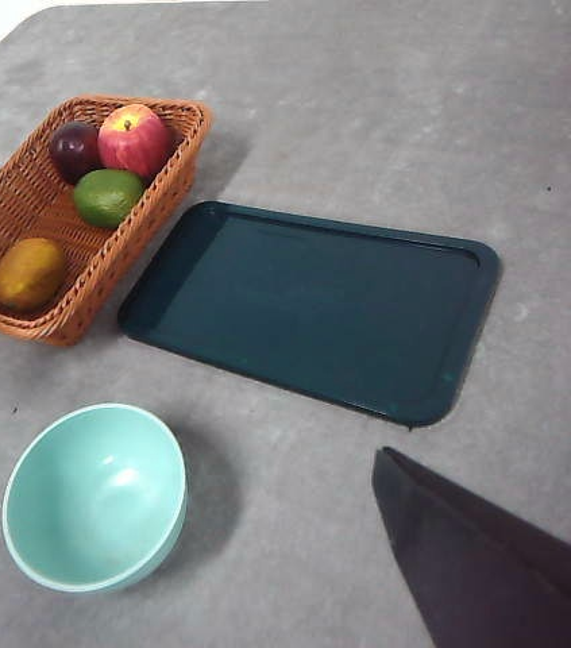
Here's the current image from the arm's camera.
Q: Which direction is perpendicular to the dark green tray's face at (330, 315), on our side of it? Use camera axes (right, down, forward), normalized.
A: (-0.13, -0.59, -0.80)
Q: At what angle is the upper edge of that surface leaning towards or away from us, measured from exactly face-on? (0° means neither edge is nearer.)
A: 37 degrees away
